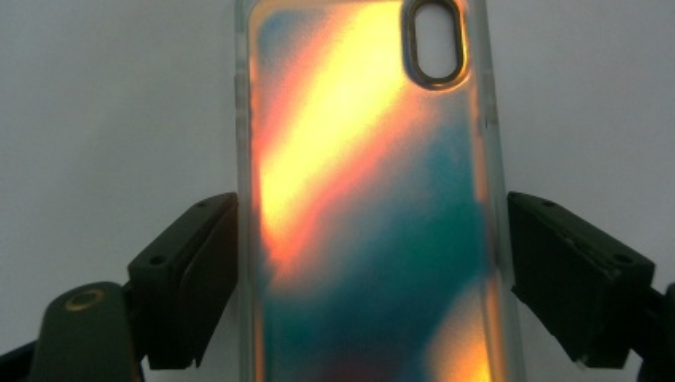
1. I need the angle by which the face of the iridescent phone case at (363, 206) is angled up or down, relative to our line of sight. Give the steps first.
Normal (right, down, forward): x=0.00, y=-0.12, z=-0.99
Result: 4° up
